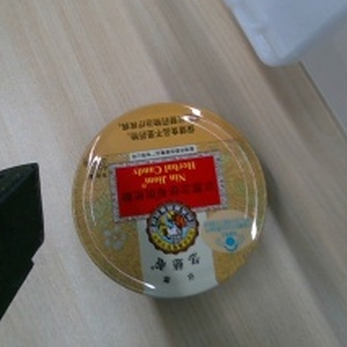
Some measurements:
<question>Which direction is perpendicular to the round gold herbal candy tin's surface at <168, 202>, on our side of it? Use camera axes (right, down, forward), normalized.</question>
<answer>(0.01, -0.17, -0.99)</answer>
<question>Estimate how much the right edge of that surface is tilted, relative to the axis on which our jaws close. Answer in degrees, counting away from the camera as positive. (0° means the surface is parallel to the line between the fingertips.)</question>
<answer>-1</answer>
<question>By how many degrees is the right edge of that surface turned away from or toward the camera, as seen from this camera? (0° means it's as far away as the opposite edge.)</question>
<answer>0 degrees</answer>
